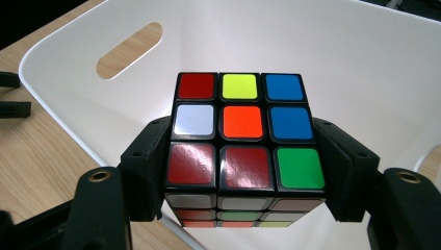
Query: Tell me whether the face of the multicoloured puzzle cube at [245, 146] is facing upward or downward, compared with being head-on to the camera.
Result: Up.
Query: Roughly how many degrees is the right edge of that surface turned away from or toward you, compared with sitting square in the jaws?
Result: 0 degrees.
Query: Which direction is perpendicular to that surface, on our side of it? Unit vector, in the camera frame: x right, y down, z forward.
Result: x=0.01, y=-0.55, z=-0.83
